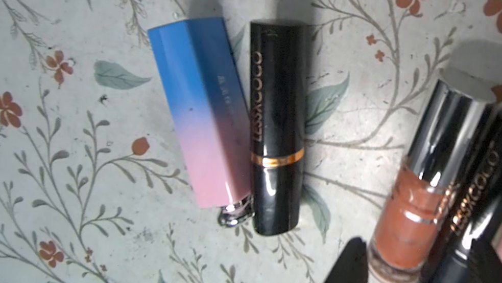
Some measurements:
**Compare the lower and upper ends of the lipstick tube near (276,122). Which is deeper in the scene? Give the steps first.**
Ends: lower (276,234); upper (276,19)
Axis, upper to lower (right, down, forward): x=0.05, y=0.93, z=0.37
Result: lower

